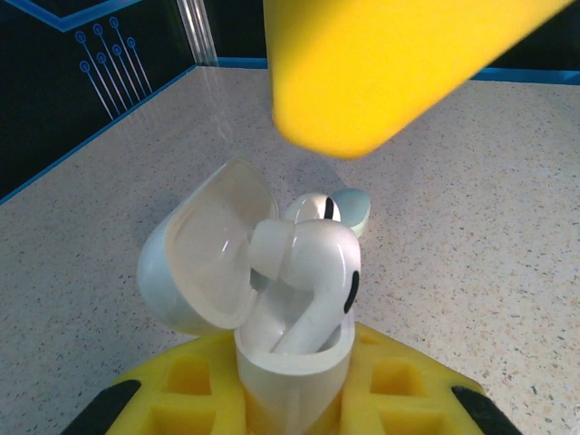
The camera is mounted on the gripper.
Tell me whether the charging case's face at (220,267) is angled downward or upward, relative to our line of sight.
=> up
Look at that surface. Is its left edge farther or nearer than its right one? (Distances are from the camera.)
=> nearer
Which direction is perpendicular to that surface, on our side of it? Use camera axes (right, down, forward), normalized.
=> [0.78, -0.53, -0.32]
